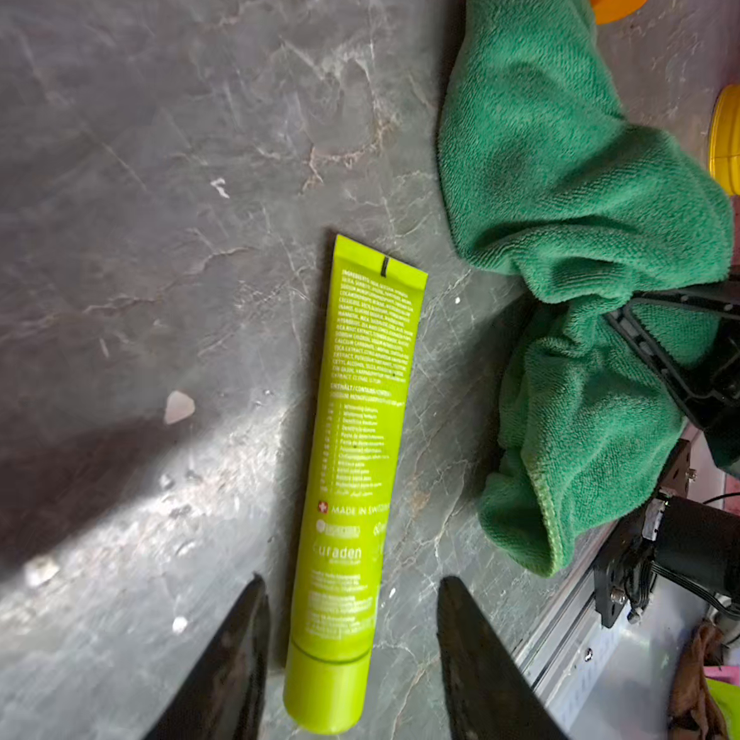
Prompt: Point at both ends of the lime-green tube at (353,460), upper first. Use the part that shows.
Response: (384,242) and (313,732)

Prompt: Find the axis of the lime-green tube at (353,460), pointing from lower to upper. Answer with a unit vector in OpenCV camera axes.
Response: [0.15, -0.99, 0.04]

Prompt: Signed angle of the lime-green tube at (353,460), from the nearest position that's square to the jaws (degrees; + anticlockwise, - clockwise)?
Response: -11

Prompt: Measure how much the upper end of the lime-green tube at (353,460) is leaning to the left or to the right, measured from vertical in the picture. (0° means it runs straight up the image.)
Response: 8° right.

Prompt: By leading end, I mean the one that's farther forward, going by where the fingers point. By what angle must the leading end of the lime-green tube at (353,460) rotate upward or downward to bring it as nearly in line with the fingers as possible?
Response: Turn it 60° down.

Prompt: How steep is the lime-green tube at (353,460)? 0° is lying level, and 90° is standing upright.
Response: 5°.

